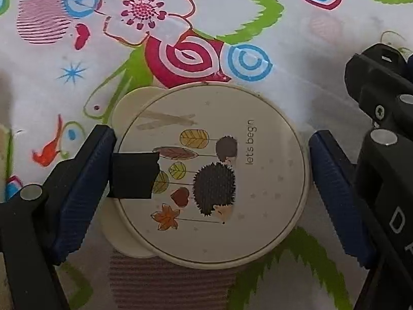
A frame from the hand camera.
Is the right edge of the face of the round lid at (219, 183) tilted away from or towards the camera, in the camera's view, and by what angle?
3° away

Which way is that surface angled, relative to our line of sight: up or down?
up

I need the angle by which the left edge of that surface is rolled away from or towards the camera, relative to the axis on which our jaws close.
1° towards

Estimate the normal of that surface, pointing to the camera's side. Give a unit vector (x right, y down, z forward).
(0.01, -0.25, -0.97)

